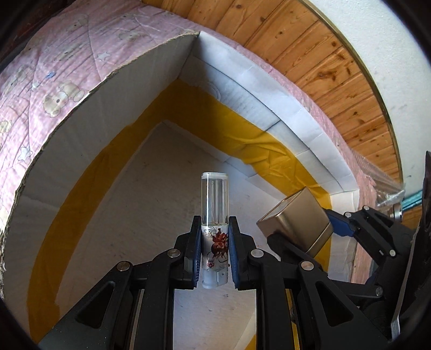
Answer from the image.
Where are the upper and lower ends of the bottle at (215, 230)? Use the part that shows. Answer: (215, 172) and (214, 288)
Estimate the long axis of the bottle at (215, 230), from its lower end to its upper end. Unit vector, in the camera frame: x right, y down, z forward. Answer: [0.01, -0.99, 0.10]
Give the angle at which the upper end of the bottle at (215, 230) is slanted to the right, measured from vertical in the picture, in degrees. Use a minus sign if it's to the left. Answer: 1
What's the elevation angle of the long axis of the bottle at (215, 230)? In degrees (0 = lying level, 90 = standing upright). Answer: 11 degrees
